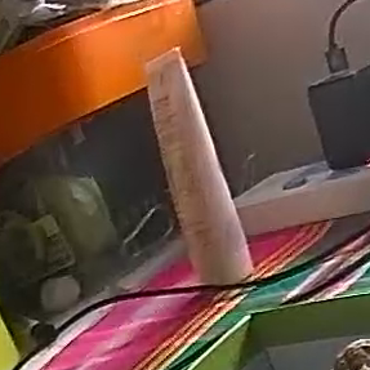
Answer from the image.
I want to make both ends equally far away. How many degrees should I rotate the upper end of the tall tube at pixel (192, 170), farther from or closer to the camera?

turn it farther from the camera by 3°

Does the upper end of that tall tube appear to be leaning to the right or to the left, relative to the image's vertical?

left

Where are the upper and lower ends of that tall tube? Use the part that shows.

(162, 53) and (229, 287)

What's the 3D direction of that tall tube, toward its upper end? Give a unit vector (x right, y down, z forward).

[-0.33, -0.94, -0.07]

